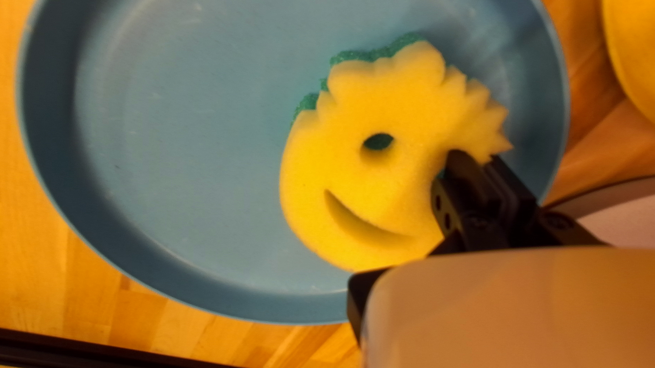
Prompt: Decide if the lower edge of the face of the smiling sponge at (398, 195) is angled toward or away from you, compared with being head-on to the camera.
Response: Away from me.

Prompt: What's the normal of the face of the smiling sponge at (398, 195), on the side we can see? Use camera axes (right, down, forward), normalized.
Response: [-0.01, 0.46, -0.89]

